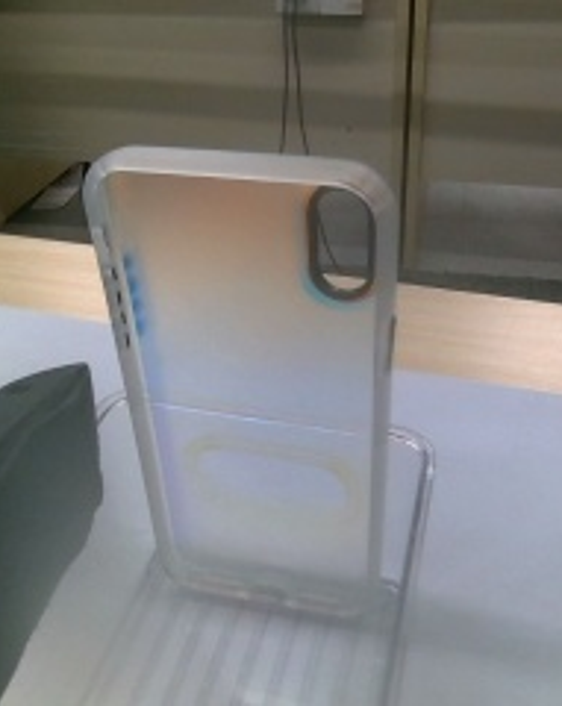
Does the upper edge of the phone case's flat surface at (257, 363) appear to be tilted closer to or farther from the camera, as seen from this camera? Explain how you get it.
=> Normal (right, down, forward): [-0.23, 0.59, -0.77]
Result: closer
